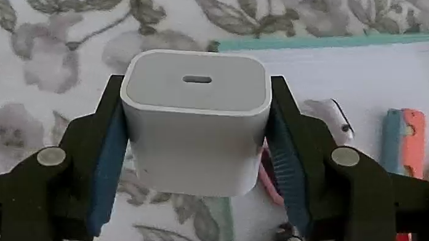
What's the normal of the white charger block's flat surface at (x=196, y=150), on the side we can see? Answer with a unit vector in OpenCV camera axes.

[-0.02, 0.75, -0.66]

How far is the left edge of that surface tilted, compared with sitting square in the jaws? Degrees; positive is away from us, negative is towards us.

4

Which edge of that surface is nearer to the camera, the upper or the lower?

upper

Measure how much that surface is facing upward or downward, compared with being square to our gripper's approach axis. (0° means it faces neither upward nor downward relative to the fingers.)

14 degrees down

